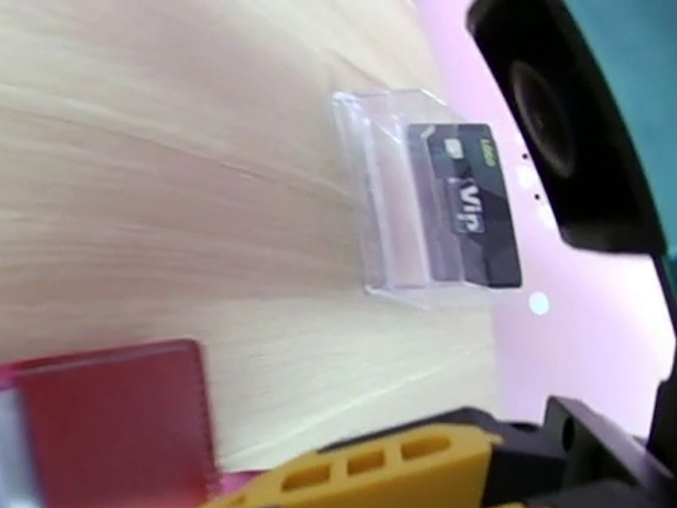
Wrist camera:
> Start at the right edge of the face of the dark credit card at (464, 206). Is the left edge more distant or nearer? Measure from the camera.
nearer
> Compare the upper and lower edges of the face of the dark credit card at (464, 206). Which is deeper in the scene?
upper
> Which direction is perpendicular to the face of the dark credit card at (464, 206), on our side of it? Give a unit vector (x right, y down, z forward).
[0.20, -0.21, -0.96]
